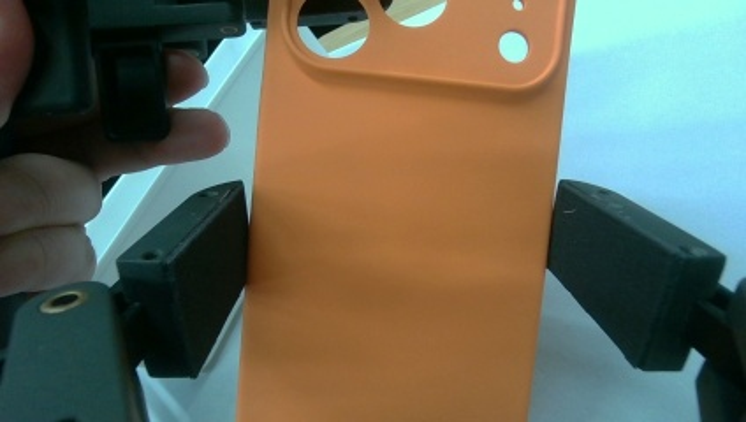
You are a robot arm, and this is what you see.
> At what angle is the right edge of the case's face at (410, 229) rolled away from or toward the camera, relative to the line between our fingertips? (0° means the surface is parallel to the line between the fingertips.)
2 degrees toward
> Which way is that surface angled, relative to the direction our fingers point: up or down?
up
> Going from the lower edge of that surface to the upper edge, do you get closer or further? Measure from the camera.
closer
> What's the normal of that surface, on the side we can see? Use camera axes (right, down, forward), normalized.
x=-0.02, y=0.10, z=-0.99
